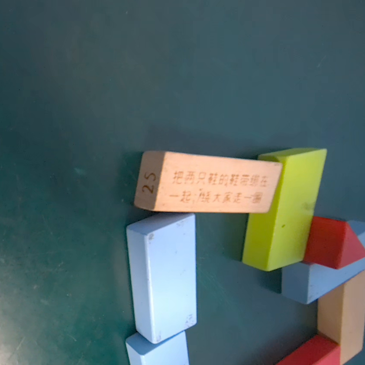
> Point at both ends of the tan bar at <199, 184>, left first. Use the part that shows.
<135, 182> and <279, 188>
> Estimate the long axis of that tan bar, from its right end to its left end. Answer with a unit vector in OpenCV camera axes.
x=-0.70, y=-0.05, z=-0.71
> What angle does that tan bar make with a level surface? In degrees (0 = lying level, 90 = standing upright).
1 degree
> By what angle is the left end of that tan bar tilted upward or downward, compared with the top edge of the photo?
2 degrees up
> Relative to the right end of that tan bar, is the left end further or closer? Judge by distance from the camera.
Closer
